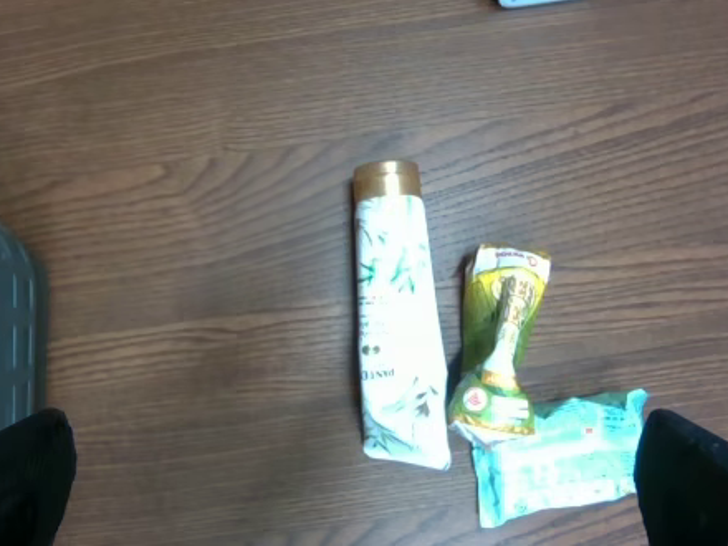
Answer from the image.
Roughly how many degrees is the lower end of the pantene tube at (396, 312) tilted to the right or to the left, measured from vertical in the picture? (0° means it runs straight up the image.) 4° right
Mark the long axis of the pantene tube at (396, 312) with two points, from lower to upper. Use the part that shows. (406, 470) and (386, 162)
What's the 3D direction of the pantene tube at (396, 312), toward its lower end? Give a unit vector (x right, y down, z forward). [0.06, 0.99, -0.08]
